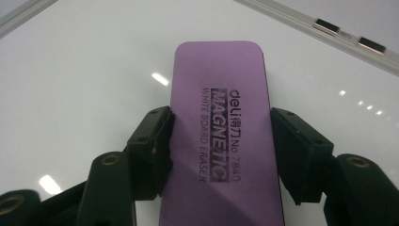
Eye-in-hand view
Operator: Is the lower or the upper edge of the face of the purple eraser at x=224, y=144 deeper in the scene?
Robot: the upper edge
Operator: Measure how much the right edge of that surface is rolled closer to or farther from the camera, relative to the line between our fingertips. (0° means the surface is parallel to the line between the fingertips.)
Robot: 3° closer to the camera
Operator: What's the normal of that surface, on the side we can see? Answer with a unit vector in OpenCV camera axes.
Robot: [-0.05, -0.37, -0.93]
